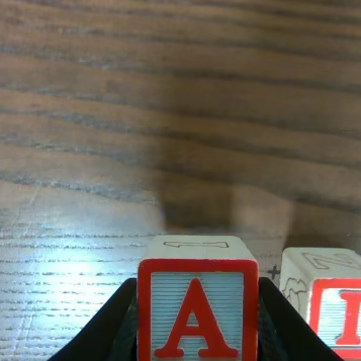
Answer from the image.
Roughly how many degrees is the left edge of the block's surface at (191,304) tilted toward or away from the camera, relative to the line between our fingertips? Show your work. Normal (right, down, forward): x=-0.01, y=-0.06, z=-1.00
Line between the fingertips: x=1.00, y=0.01, z=-0.04
Result: Toward by 2 degrees.
